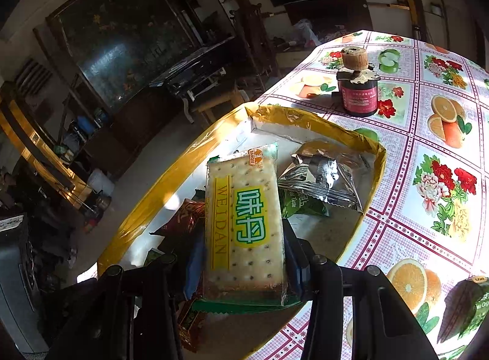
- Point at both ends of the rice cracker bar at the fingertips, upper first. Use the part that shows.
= (243, 143) and (245, 301)
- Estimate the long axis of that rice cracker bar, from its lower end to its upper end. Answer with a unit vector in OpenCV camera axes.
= [-0.02, -0.86, 0.51]
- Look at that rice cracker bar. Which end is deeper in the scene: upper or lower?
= the upper end
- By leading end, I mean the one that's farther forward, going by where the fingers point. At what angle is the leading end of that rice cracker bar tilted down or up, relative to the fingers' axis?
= 43 degrees up
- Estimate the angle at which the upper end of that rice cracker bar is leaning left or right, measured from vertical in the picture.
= 1 degree left
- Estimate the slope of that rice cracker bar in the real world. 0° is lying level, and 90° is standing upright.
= 7 degrees
